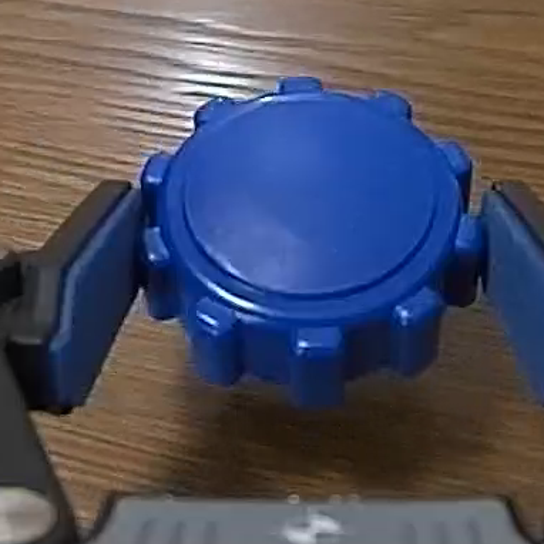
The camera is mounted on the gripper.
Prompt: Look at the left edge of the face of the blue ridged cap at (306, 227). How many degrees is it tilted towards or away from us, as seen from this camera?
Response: 1° away

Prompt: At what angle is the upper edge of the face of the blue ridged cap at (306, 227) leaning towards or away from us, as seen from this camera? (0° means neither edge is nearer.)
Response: 30° away

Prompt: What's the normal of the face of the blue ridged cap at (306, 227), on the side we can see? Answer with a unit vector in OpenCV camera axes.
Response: (-0.03, -0.46, -0.89)

